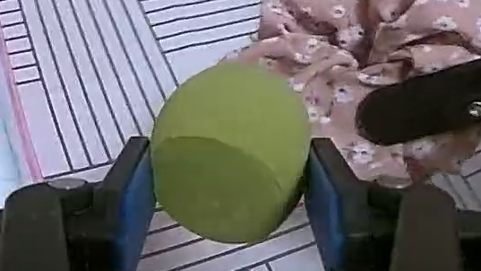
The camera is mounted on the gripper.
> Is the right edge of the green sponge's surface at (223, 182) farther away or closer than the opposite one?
Closer.
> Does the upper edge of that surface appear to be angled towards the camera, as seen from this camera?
Yes.
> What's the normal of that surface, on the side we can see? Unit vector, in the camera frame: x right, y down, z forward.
[-0.21, 0.46, -0.86]
